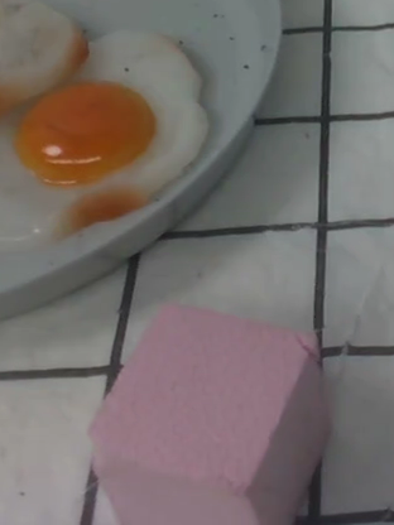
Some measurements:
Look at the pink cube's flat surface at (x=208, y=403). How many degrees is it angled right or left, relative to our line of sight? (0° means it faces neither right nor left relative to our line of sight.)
Left by 12°.

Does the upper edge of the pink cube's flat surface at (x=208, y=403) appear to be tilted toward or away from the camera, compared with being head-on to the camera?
Away from the camera.

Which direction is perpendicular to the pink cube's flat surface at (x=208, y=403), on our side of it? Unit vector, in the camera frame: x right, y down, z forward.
(-0.19, -0.58, -0.80)

